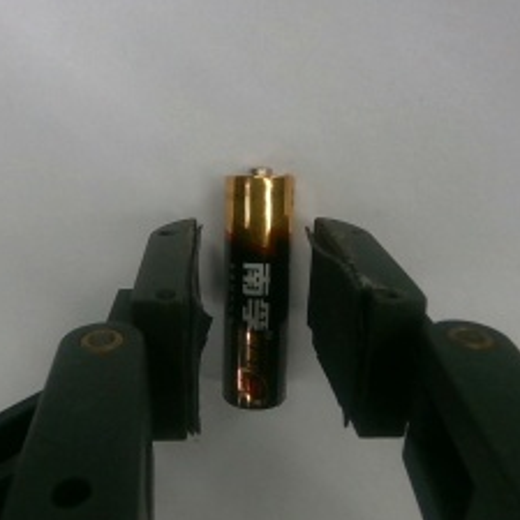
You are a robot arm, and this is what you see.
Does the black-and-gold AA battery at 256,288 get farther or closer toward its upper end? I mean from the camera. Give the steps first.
Ends: upper 258,169; lower 254,408
Axis, lower to upper (right, down, forward): [0.02, -0.98, -0.17]
Result: closer
